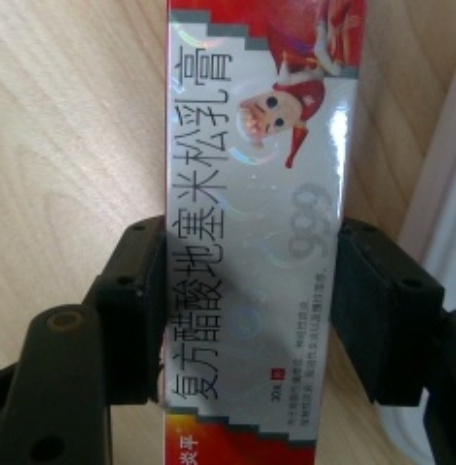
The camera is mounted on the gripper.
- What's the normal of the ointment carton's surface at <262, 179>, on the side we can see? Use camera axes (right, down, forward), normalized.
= [-0.02, 0.21, -0.98]
